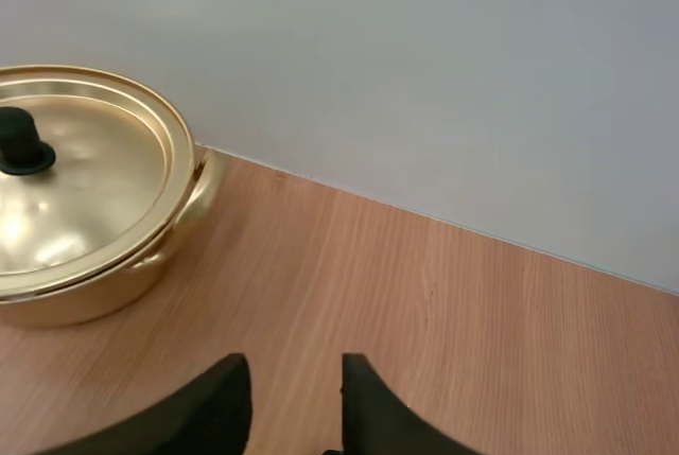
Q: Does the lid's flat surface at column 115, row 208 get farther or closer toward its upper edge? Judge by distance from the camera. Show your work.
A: Normal (right, down, forward): (0.20, -0.61, -0.77)
Result: Farther.
